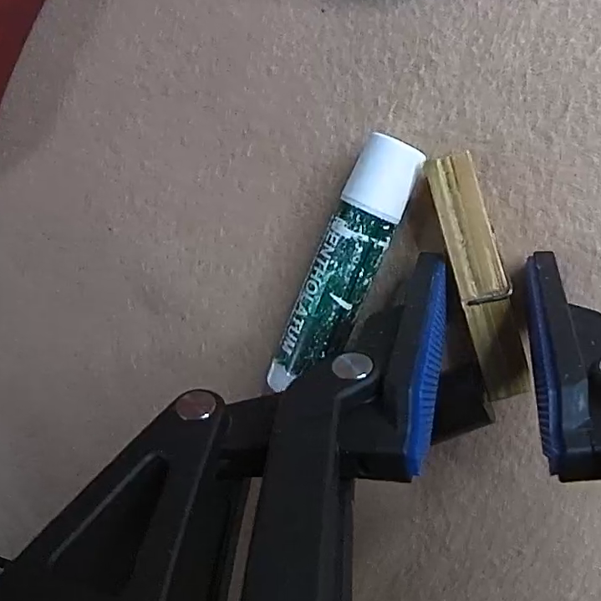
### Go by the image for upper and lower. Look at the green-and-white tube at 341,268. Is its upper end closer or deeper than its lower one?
closer

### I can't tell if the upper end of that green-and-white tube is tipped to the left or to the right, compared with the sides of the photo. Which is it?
right

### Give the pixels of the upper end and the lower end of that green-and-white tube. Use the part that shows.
404,142 and 283,395

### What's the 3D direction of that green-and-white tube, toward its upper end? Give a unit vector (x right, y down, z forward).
(0.42, -0.88, -0.24)

